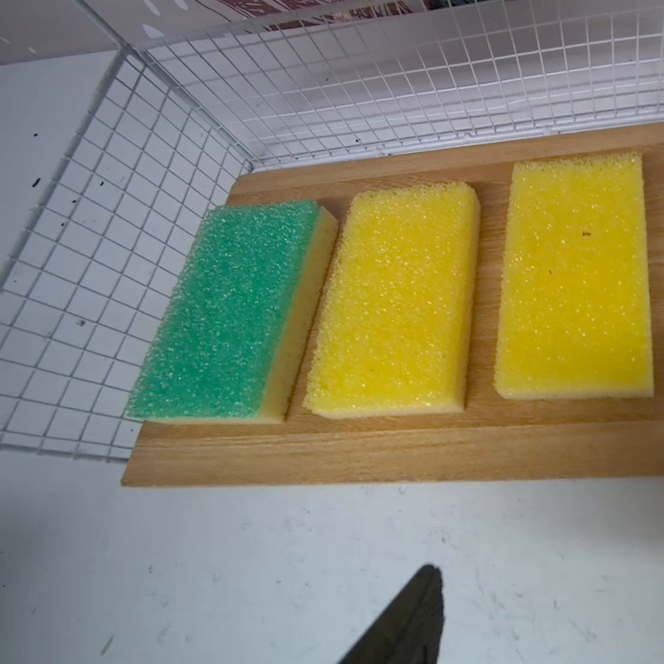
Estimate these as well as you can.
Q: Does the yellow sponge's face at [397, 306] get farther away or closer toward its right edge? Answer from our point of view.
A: Closer.
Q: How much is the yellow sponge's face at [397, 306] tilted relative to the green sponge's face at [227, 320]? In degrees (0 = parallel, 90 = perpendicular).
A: 0 deg.
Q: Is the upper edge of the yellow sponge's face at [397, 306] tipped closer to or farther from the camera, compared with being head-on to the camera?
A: Farther.
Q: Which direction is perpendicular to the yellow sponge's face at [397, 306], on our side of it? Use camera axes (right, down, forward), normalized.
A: [-0.57, -0.43, -0.70]
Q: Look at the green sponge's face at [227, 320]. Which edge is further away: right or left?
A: Left.
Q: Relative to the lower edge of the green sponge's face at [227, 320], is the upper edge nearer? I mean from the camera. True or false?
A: False.
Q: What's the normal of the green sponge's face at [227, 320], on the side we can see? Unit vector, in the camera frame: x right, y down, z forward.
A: [-0.57, -0.42, -0.70]
